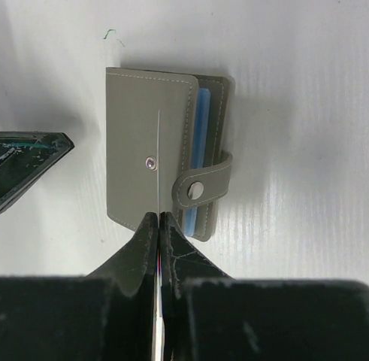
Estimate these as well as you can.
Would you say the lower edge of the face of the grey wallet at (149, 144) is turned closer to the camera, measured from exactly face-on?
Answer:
no
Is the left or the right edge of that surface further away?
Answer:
left
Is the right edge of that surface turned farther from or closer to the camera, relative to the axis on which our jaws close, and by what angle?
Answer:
40 degrees closer
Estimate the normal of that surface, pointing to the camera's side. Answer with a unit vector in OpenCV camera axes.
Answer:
(-0.59, 0.23, -0.77)
